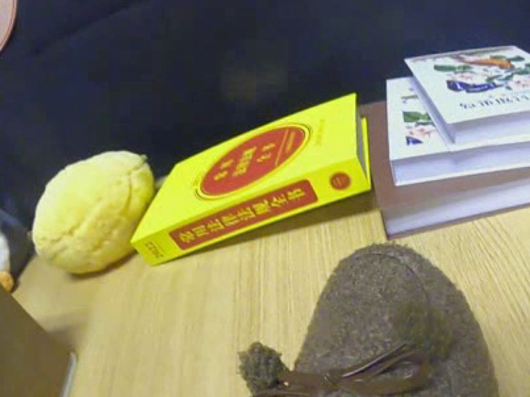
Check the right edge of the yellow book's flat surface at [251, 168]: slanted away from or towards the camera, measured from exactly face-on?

Towards

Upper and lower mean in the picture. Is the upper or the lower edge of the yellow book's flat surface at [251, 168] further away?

Upper

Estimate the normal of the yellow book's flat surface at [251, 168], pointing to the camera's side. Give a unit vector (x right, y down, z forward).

(-0.47, -0.75, -0.48)

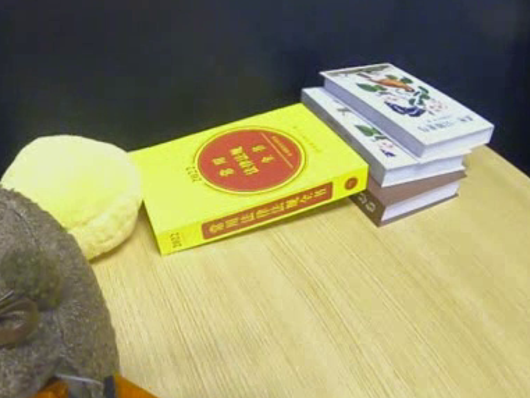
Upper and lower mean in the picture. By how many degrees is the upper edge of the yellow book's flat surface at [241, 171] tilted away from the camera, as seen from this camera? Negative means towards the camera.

49

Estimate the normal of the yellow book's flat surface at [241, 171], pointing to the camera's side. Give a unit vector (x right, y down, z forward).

(-0.02, -0.71, -0.70)

